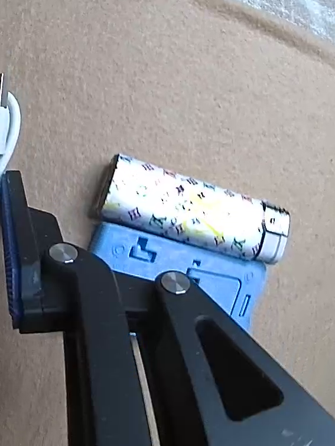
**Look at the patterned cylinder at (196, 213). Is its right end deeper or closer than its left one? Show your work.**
Ends: right (288, 240); left (103, 183)
Axis, left to right (right, down, forward): x=0.90, y=0.30, z=0.32
Result: Deeper

